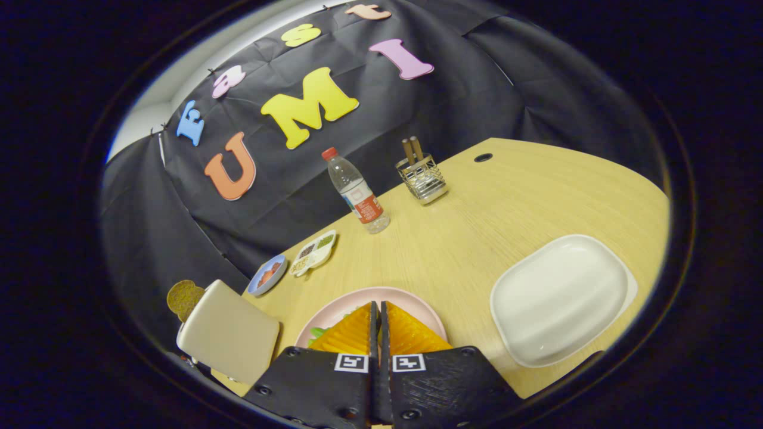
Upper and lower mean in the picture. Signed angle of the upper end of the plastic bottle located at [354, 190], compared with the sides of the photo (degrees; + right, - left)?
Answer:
-33
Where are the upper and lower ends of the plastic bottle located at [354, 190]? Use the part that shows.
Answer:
[327, 149] and [381, 230]
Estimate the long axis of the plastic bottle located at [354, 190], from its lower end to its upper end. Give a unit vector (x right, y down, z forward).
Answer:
[-0.48, -0.84, -0.26]
